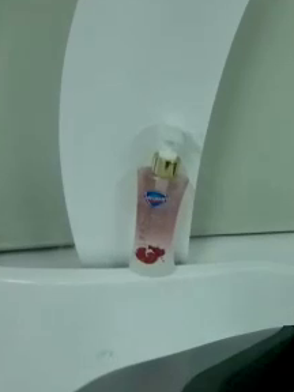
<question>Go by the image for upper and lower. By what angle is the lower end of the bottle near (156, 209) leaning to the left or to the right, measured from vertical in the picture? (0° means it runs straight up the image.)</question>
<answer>Left by 8°.</answer>
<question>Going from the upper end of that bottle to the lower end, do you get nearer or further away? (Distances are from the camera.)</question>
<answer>Further away.</answer>
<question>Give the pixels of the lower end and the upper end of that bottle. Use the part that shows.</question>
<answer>(151, 275) and (168, 144)</answer>
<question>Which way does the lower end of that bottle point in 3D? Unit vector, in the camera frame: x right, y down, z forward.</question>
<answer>[-0.12, 0.92, 0.38]</answer>
